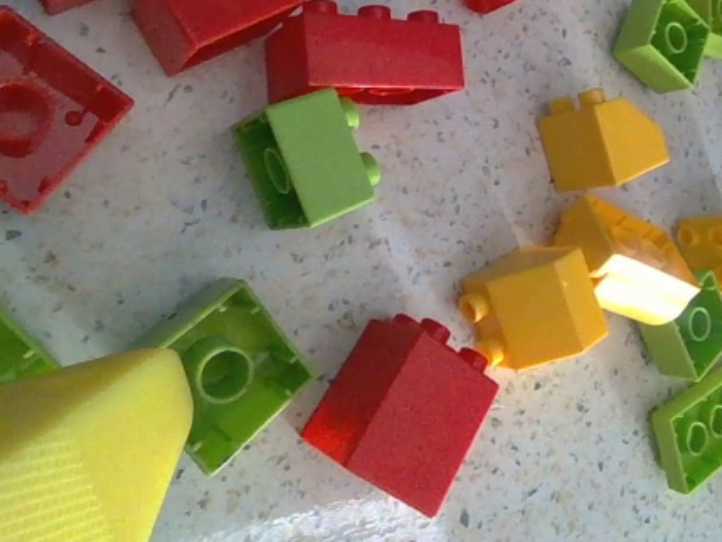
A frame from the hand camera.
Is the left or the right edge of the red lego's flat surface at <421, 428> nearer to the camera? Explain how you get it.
Normal (right, down, forward): (0.40, 0.03, -0.92)
Result: Left.
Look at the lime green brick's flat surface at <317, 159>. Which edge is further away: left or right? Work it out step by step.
Normal (right, down, forward): (0.38, 0.05, -0.92)
Result: Right.
